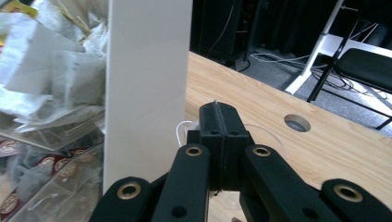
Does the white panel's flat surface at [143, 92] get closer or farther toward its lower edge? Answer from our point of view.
farther
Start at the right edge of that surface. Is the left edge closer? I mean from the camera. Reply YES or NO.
YES
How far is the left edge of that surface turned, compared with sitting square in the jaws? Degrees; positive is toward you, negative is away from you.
48
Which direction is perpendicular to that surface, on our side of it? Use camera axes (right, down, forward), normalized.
(0.75, 0.48, -0.46)
